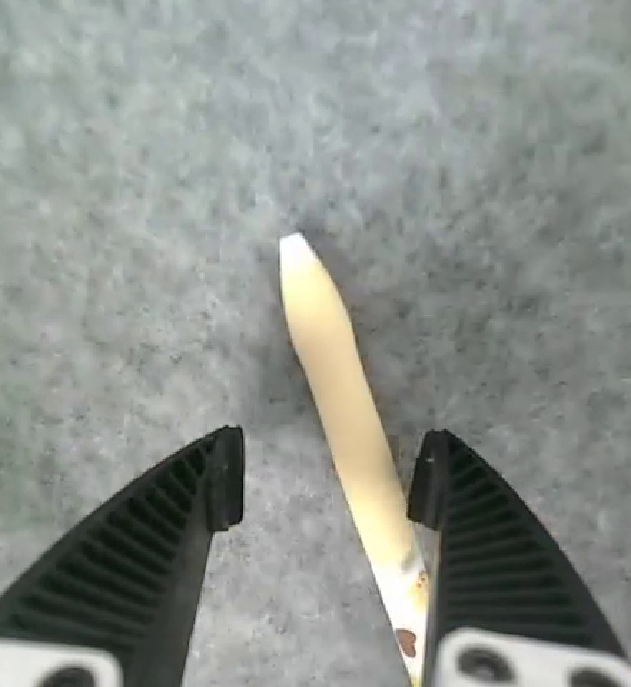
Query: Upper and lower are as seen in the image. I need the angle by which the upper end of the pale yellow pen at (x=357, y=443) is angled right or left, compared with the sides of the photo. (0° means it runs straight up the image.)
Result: 17 degrees left
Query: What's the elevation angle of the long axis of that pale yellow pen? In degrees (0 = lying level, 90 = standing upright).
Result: 2 degrees
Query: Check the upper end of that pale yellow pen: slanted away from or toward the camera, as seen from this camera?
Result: toward
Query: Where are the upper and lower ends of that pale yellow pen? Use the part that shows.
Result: (x=293, y=234) and (x=431, y=683)
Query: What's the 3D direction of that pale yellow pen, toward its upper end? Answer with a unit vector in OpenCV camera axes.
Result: x=-0.29, y=-0.92, z=-0.27
